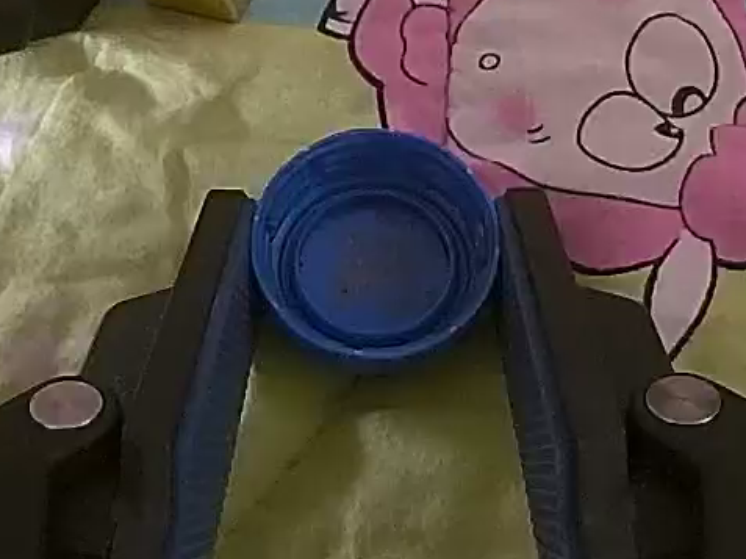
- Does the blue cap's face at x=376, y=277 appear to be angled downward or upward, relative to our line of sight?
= up
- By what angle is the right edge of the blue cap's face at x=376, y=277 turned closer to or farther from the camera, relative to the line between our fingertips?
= closer by 1 degree
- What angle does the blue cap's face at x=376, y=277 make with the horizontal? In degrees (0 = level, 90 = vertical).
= 9 degrees
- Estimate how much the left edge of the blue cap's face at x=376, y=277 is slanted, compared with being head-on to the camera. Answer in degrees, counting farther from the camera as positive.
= 2
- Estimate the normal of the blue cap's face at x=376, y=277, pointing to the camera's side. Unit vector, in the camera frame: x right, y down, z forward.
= (-0.03, -0.24, -0.97)
